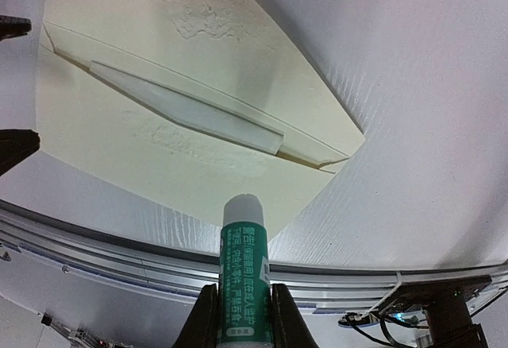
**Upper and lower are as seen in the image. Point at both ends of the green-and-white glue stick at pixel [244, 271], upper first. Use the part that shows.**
[240, 195] and [249, 347]

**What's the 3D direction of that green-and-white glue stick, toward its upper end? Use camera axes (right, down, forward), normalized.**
(-0.07, -0.70, 0.71)

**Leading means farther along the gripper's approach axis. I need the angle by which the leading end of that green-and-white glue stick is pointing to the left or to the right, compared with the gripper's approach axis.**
3 deg left.

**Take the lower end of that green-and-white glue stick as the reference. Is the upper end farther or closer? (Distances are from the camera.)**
Farther.

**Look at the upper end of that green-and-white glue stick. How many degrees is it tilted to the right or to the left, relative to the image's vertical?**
3 deg left.

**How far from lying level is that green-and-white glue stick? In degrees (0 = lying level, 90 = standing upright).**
82 deg.

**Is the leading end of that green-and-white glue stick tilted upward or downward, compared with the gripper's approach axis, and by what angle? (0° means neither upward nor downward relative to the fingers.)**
15 deg up.

